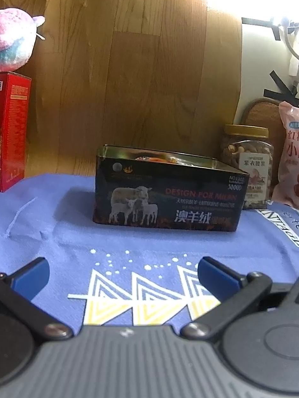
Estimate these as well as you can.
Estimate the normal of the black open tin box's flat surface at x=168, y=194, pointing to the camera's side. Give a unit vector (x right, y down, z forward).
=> [0.15, 0.32, -0.93]
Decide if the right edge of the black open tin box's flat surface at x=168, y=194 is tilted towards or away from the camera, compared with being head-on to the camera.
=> away
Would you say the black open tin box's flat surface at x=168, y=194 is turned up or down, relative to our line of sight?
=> down
